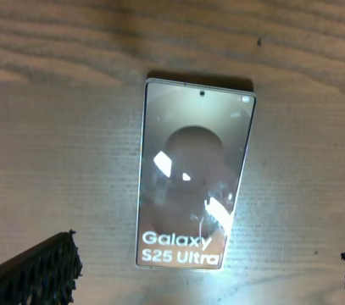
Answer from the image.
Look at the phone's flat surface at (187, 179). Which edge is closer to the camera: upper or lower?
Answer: upper
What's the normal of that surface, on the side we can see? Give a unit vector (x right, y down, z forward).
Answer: (-0.04, 0.36, -0.93)
